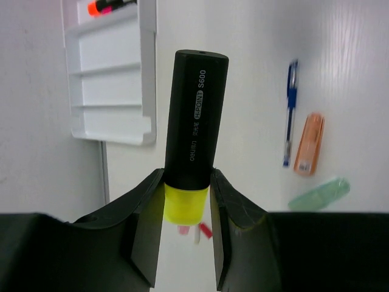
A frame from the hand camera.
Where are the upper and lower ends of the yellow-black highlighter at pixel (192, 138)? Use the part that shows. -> (203, 51) and (181, 225)
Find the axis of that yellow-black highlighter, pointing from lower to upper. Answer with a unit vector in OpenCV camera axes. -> x=0.12, y=-0.90, z=-0.43
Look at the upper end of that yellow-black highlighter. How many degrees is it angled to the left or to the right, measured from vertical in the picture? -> 7° right
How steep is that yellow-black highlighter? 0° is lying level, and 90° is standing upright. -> 10°
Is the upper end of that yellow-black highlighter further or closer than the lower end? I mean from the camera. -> closer
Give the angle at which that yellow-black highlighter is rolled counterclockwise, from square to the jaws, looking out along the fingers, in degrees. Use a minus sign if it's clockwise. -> -8
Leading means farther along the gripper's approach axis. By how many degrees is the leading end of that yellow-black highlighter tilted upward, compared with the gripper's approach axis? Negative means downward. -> 66
